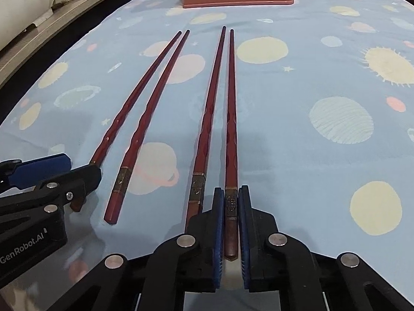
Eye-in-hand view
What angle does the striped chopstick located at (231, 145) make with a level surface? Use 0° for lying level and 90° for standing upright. 1 deg
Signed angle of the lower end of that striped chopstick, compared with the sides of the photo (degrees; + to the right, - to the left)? 0
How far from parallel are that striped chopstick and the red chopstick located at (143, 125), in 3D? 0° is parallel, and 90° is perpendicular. 5 deg
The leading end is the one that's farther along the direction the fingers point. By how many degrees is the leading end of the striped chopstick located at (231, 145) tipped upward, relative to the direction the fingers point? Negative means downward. 35
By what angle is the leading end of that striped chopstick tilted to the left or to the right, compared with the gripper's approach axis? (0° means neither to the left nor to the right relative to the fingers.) 0 deg
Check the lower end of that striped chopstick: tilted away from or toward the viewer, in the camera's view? toward the viewer
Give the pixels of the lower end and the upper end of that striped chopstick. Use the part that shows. (231, 260) and (231, 29)
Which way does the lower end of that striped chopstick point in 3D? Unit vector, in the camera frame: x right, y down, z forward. x=-0.06, y=0.81, z=-0.58
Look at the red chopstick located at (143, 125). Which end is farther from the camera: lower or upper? the upper end
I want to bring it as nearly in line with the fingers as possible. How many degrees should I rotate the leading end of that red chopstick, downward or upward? turn it 37 deg downward
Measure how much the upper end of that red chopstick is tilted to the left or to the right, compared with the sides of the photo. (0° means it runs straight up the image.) 22 deg to the right
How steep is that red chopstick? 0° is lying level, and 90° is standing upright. 1 deg
